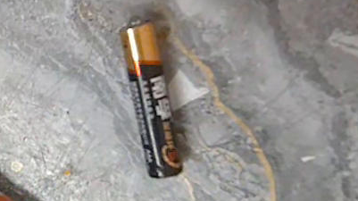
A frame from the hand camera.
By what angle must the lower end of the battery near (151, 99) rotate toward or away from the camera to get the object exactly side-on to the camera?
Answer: Turn it toward the camera by 7°.
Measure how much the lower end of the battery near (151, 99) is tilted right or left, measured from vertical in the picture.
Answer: Right by 11°.
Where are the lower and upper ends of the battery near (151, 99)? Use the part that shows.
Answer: (165, 177) and (136, 21)
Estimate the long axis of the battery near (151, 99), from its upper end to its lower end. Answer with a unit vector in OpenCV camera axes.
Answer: [0.18, 0.97, 0.13]
